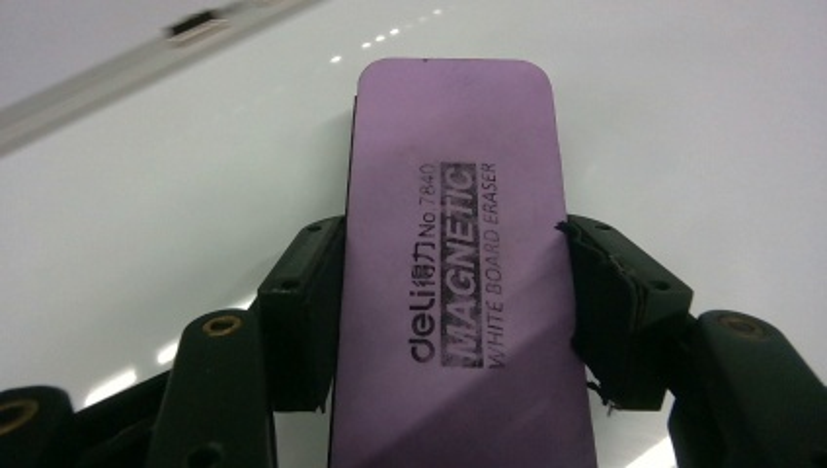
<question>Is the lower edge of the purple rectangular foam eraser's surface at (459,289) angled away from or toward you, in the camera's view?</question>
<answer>Toward</answer>
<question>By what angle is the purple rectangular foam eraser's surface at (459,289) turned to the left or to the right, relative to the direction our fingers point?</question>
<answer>2 deg right</answer>
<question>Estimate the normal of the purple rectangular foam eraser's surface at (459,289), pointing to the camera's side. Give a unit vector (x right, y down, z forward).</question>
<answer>x=0.02, y=-0.33, z=-0.94</answer>
